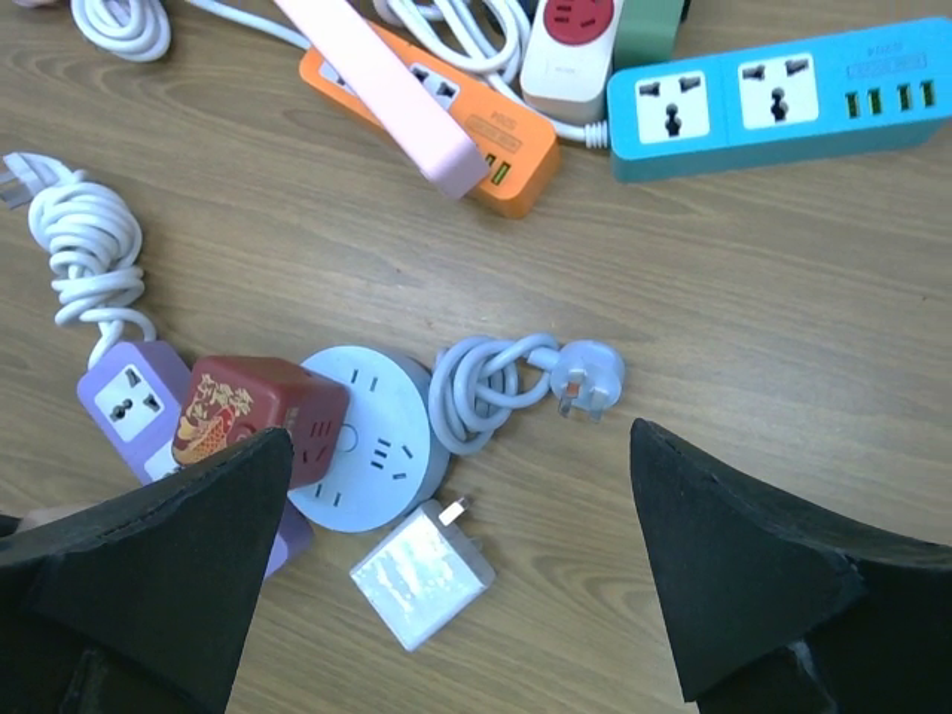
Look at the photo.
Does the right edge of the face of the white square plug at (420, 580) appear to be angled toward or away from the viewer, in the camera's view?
Toward the viewer
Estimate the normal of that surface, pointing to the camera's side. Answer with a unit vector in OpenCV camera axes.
x=-0.22, y=-0.10, z=-0.97
